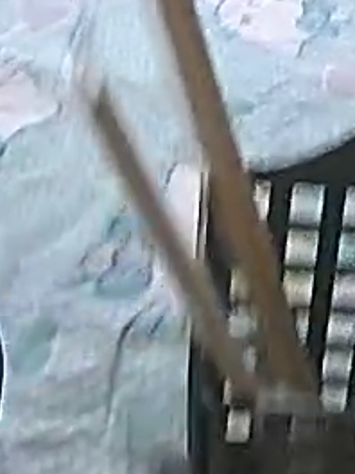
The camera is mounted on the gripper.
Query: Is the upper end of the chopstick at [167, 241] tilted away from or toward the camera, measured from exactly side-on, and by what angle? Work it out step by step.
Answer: Ends: upper [87, 80]; lower [254, 399]
Axis, lower to upper (right, down, forward): (-0.38, -0.74, -0.56)
Result: 35° toward.
